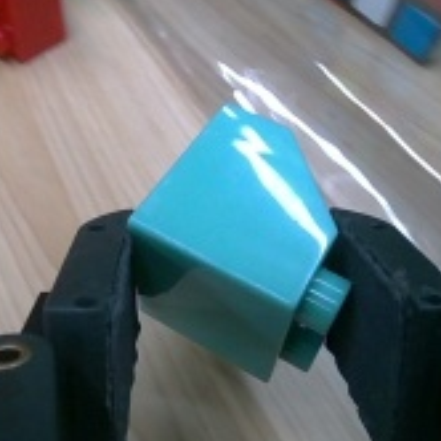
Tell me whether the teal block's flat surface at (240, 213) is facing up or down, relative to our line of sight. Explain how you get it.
Normal (right, down, forward): x=0.05, y=-0.51, z=-0.86
Result: up
